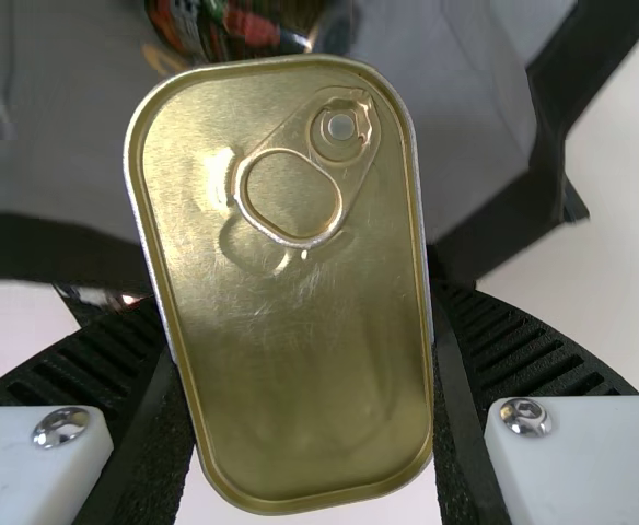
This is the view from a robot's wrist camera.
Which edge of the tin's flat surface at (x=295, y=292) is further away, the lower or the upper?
The lower edge.
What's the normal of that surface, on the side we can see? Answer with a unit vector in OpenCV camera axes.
[0.04, 0.14, -0.99]
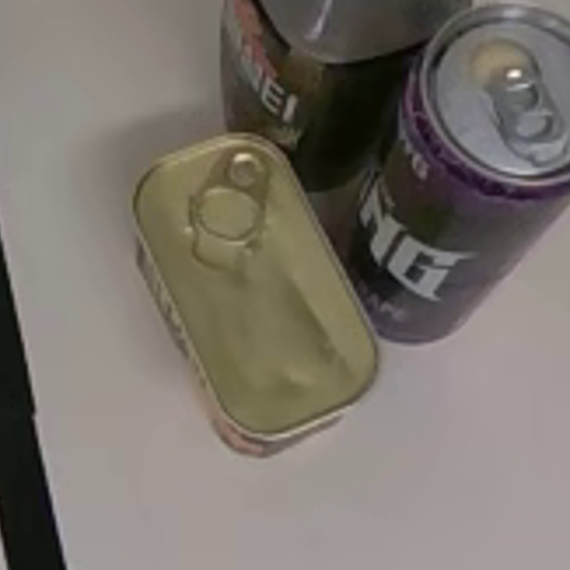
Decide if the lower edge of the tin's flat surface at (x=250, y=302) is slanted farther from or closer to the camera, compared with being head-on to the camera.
Closer to the camera.
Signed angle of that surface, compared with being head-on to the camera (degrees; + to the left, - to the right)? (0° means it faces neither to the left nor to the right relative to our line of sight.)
-2
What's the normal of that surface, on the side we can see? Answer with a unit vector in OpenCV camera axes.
[0.06, -0.26, -0.96]
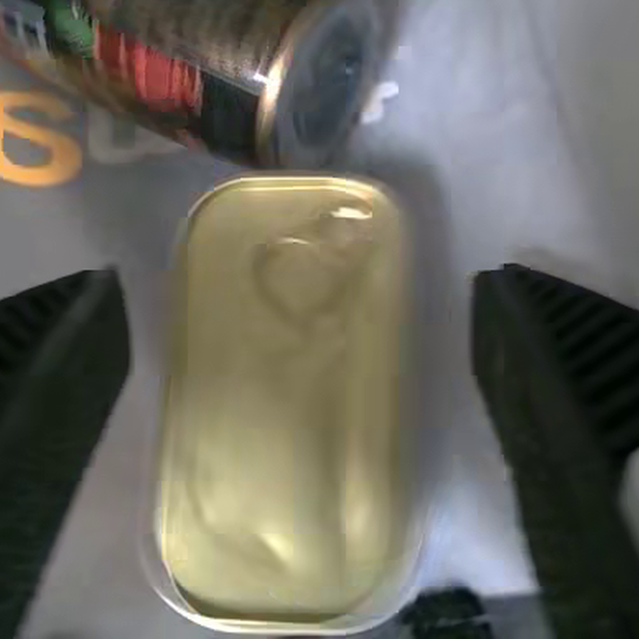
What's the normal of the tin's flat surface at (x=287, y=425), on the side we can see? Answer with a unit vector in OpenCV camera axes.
[-0.12, -0.22, -0.97]
